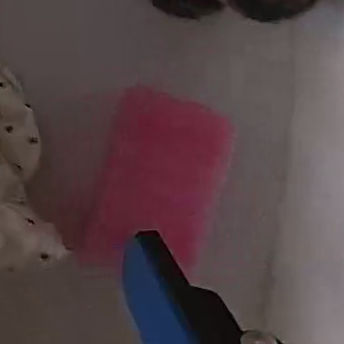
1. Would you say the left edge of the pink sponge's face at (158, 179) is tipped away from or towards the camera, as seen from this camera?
Towards the camera.
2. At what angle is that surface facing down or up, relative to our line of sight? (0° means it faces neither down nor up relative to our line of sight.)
0°.
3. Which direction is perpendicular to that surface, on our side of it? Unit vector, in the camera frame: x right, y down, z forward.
x=0.31, y=-0.01, z=-0.95
